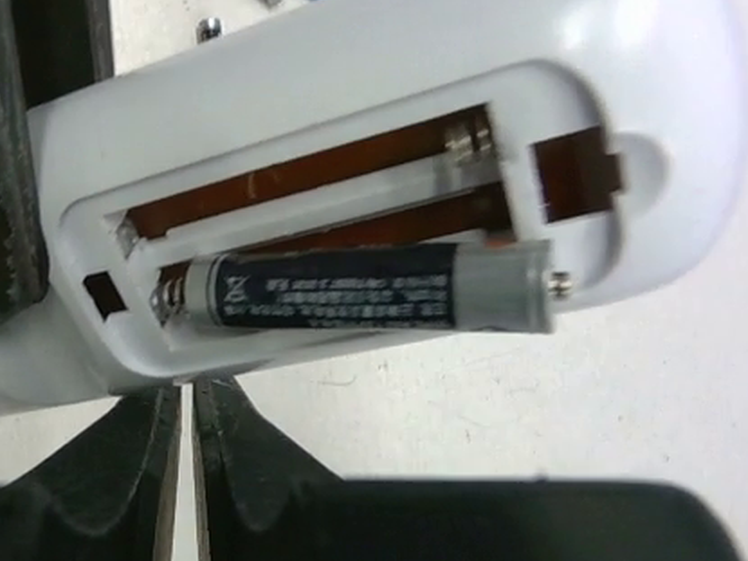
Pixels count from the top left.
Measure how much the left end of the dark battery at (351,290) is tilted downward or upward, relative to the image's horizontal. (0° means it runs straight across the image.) downward by 2 degrees
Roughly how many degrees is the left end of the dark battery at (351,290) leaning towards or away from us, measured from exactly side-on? away from us by 21 degrees
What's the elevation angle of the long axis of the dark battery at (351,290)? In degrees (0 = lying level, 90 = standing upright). 47 degrees
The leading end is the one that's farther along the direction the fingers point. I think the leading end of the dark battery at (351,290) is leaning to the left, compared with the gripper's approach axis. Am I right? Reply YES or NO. YES
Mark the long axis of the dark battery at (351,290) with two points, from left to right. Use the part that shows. (155,298) and (568,282)
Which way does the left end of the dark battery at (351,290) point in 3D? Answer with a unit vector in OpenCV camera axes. (-0.95, 0.04, 0.30)
